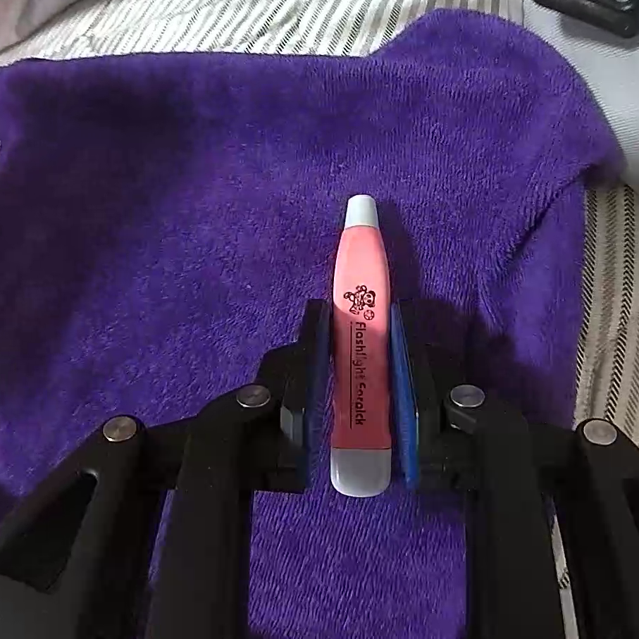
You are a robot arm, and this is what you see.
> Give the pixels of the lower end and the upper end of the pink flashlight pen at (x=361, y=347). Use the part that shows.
(x=360, y=497) and (x=362, y=195)
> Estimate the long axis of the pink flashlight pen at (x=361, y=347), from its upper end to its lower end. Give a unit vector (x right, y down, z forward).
(-0.04, 0.97, -0.22)
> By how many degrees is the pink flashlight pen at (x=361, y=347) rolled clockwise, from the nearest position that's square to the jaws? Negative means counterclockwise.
0
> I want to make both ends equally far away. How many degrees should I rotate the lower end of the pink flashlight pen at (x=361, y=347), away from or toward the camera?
turn it 11° away from the camera
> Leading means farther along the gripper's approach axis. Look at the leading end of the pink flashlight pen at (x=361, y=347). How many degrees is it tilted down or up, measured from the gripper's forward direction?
47° up
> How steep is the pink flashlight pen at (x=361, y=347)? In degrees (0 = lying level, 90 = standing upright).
1°
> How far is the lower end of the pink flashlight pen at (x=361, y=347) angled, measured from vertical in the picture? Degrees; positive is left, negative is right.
0
